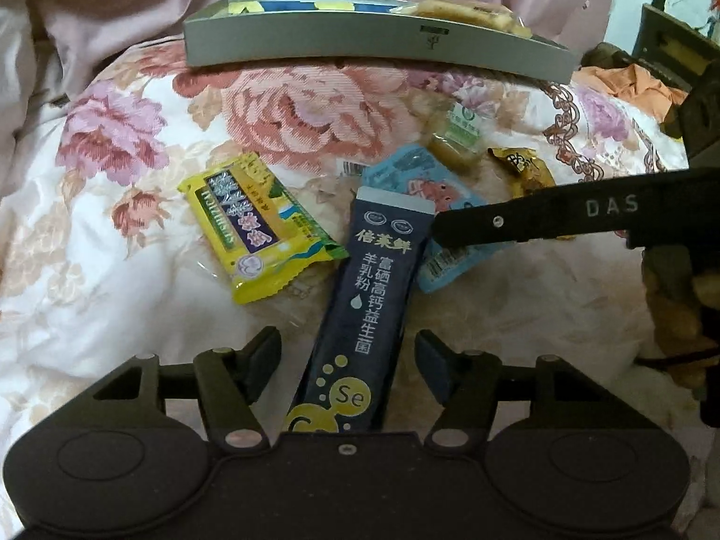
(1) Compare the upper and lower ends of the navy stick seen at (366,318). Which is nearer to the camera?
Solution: lower
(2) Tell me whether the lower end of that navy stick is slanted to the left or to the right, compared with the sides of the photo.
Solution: left
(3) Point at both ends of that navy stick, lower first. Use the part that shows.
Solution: (328,443) and (400,191)
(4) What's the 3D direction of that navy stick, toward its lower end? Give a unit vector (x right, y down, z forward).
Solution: x=-0.26, y=0.82, z=-0.51
